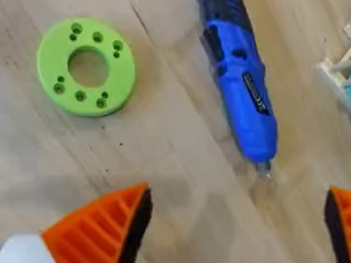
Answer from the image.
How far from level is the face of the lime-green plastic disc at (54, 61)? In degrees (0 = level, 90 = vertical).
1°
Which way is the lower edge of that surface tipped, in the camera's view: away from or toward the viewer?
toward the viewer
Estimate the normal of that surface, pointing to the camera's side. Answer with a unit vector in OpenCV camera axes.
x=0.29, y=-0.07, z=-0.96
